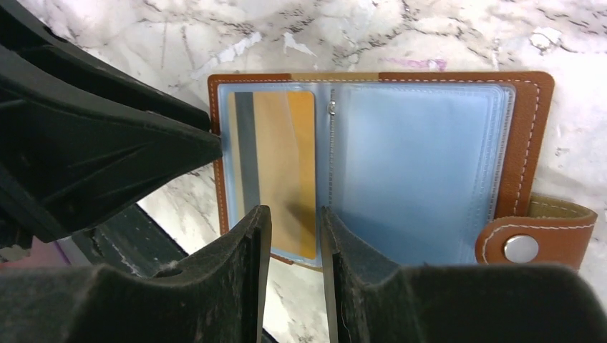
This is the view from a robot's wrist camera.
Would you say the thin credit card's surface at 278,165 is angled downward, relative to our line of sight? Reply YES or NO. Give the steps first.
Normal (right, down, forward): x=-0.53, y=0.24, z=-0.82
Result: YES
